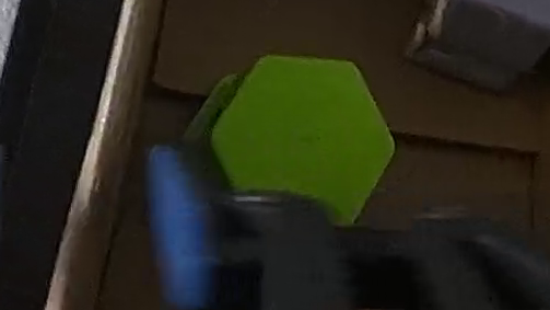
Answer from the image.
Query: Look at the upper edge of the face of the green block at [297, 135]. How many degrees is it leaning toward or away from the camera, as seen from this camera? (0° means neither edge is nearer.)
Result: 8° away
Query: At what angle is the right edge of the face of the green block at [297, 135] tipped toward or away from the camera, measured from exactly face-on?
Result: 16° away
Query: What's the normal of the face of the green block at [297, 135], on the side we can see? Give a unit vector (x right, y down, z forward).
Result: [0.24, -0.11, -0.96]
